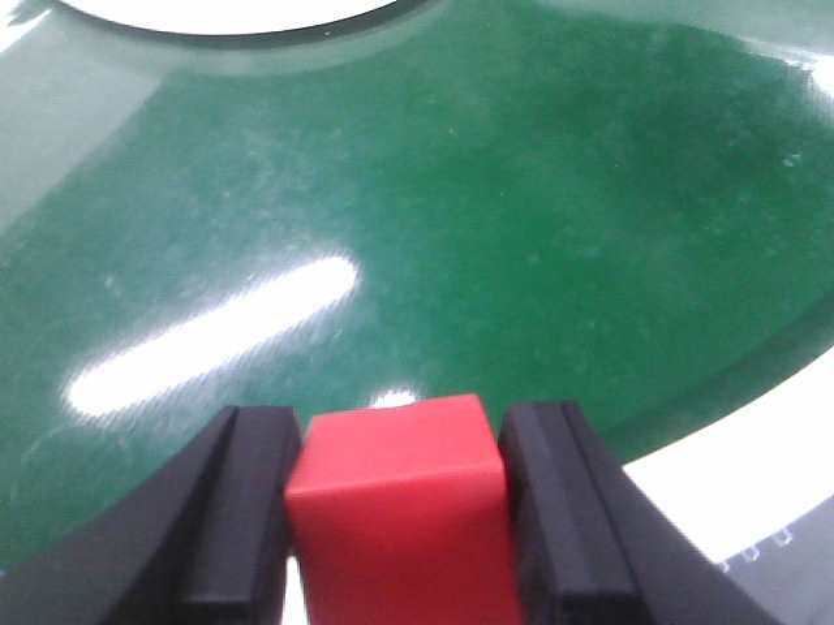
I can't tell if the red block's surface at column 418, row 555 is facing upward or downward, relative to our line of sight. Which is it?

Down.

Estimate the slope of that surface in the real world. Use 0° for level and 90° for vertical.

49°.

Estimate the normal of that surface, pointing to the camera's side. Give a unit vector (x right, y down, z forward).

[0.05, 0.28, -0.96]

